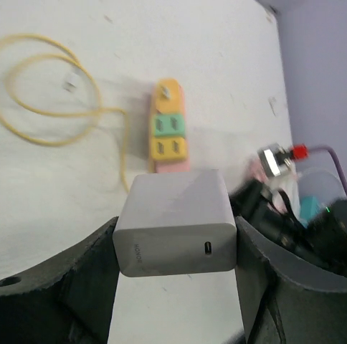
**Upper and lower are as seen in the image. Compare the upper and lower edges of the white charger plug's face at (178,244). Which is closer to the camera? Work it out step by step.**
Normal (right, down, forward): [-0.05, 0.39, -0.92]
Result: The upper edge

